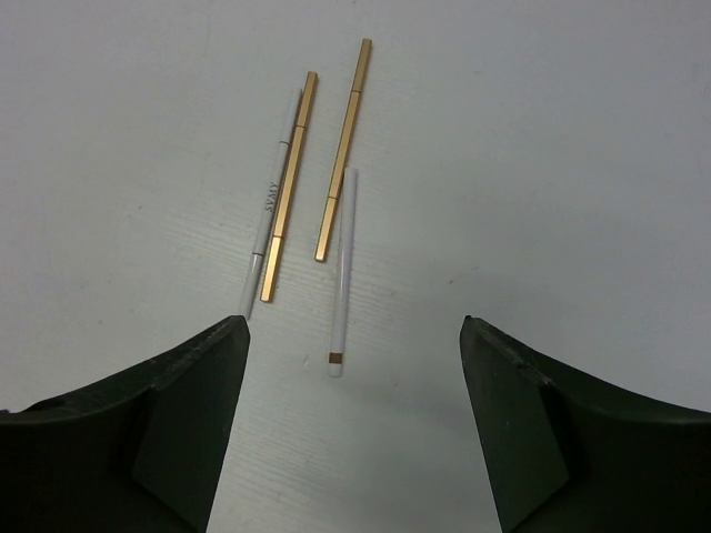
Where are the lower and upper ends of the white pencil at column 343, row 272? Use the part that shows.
column 335, row 377 and column 352, row 168
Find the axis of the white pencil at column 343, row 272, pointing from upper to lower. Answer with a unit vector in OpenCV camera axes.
(-0.07, 0.98, -0.17)
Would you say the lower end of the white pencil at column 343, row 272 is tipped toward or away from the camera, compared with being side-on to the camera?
toward
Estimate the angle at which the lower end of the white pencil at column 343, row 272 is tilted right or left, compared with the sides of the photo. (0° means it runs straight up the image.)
left by 5°
